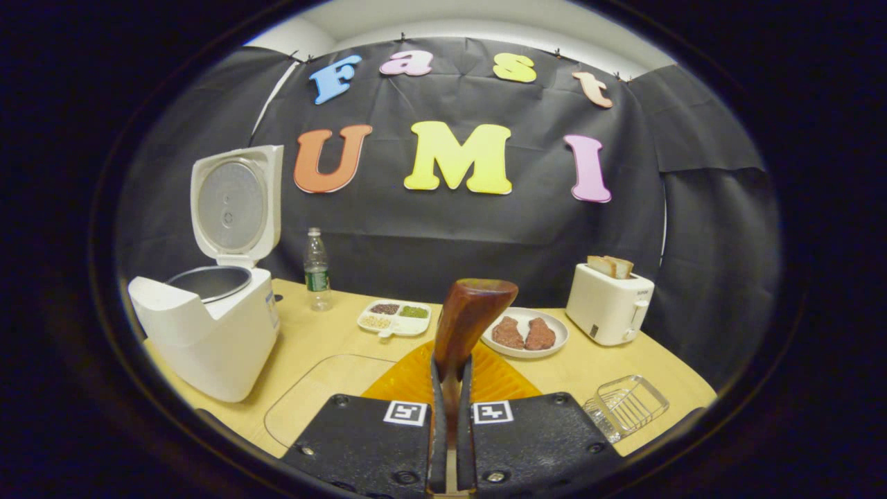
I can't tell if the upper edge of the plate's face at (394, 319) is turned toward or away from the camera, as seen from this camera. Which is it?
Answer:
away from the camera
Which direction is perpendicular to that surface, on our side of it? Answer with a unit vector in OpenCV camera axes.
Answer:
[0.06, -0.98, -0.18]
